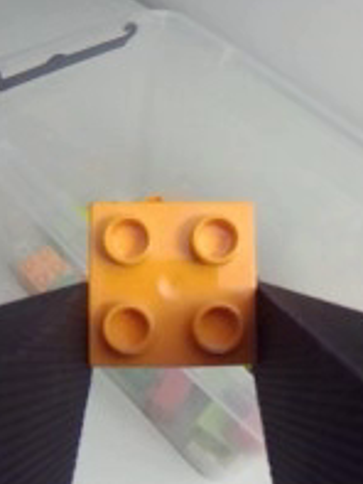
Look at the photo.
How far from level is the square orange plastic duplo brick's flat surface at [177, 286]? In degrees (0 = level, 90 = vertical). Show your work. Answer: Normal (right, down, forward): x=0.06, y=-0.02, z=-1.00
Up: x=0.16, y=-0.62, z=-0.77
Result: 38 degrees
